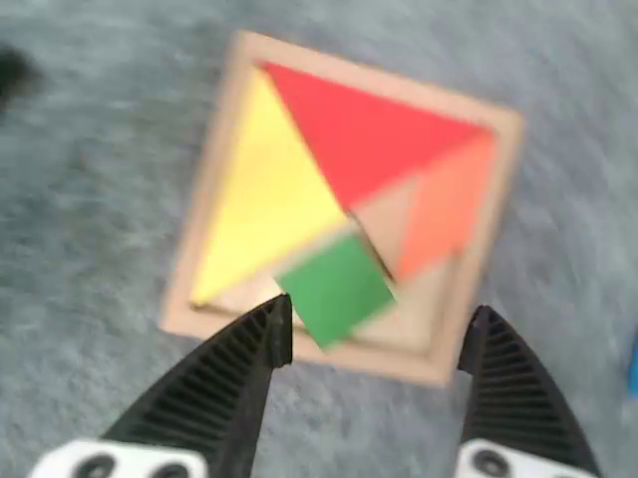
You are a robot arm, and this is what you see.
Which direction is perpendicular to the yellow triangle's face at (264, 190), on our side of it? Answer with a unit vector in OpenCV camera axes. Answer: (0.08, 0.15, -0.99)
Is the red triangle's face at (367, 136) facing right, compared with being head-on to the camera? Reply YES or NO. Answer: YES
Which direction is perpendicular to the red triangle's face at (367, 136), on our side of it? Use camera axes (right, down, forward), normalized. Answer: (0.08, 0.09, -0.99)
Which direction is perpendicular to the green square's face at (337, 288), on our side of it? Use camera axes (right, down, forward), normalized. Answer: (0.07, 0.13, -0.99)
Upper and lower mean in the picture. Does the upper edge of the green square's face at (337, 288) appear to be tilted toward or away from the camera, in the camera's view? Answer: Toward the camera.
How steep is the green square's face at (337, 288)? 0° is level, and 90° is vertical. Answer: 1 degree.
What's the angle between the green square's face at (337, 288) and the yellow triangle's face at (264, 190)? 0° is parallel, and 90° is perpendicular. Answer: 1 degree.
